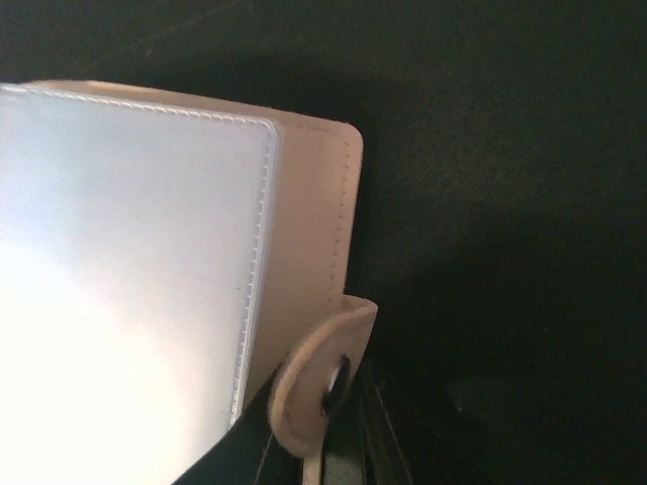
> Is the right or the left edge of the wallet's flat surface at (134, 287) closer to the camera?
Right
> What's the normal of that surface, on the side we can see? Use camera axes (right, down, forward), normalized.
[-0.20, 0.05, -0.98]
